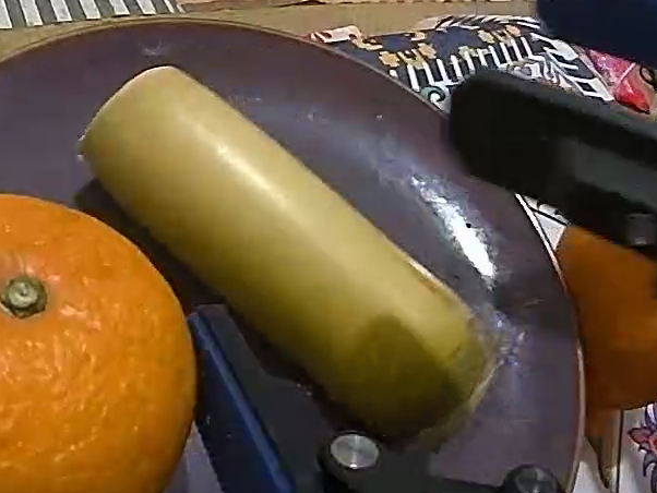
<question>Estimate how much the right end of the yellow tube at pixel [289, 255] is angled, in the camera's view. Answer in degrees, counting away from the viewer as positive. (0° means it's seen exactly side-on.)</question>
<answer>-7</answer>
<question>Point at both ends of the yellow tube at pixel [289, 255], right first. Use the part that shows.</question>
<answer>[459, 417] and [110, 98]</answer>
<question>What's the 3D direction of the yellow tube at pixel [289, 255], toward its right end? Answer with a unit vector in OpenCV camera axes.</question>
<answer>(0.75, 0.65, -0.07)</answer>
